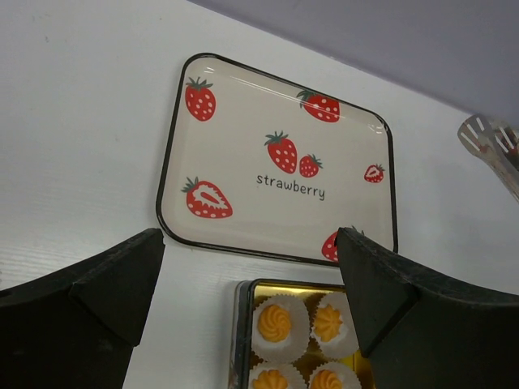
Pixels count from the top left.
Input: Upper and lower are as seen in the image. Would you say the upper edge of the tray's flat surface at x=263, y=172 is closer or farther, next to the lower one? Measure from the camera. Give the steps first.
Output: Normal (right, down, forward): [0.39, -0.26, -0.88]
Result: farther
